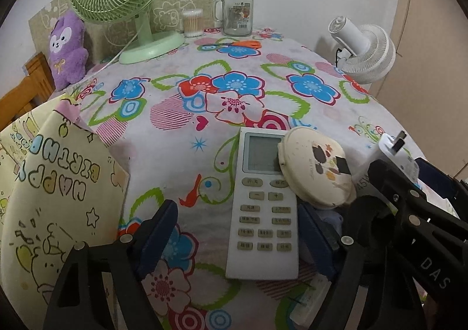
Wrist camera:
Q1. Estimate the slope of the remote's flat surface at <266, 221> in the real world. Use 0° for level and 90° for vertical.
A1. 1°

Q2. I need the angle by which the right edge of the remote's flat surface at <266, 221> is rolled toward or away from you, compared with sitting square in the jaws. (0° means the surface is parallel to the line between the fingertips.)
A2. toward by 2°

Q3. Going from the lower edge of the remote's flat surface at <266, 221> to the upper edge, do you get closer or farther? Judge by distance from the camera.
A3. farther

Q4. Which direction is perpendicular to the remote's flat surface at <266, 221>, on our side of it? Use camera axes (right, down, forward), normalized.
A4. x=-0.02, y=-0.54, z=-0.84

